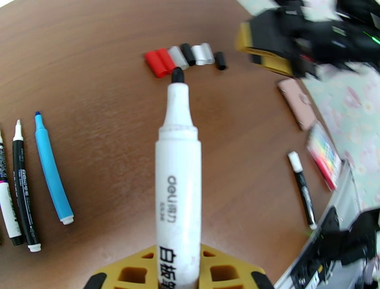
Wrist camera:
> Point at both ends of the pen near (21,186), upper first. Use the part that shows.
(19,120) and (35,251)
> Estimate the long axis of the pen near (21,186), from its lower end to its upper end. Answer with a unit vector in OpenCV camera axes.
(-0.26, -0.94, 0.22)
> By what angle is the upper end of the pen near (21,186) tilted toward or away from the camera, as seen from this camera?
away from the camera by 10°
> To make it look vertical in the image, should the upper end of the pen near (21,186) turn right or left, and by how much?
turn it right by 7°
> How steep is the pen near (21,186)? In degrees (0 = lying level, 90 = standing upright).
0°
